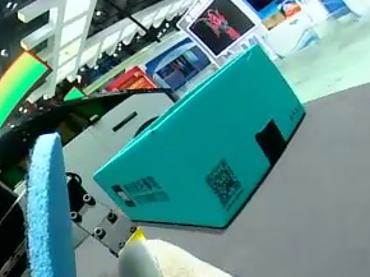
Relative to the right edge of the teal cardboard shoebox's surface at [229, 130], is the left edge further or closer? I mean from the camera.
closer
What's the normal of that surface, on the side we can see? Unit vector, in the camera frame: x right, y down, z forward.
(0.50, -0.26, -0.82)
